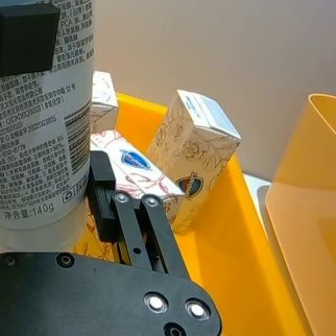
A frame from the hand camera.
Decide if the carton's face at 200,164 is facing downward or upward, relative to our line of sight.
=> down
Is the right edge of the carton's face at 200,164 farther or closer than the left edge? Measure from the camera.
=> farther
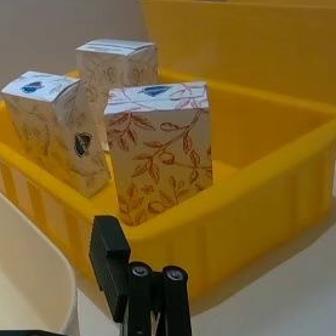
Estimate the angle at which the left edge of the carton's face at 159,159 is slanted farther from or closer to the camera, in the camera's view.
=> farther by 5°
